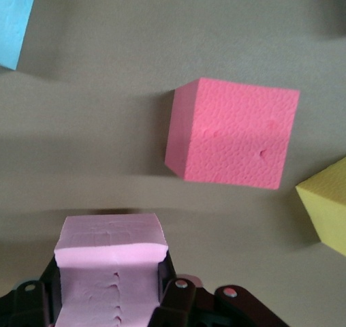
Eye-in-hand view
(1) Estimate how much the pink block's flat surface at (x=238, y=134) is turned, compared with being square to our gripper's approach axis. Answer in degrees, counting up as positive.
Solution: -4
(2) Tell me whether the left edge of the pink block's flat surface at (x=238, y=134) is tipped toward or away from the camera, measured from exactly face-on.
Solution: Toward the camera
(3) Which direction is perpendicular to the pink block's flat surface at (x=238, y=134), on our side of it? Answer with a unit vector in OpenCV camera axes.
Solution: [0.23, 0.18, -0.96]
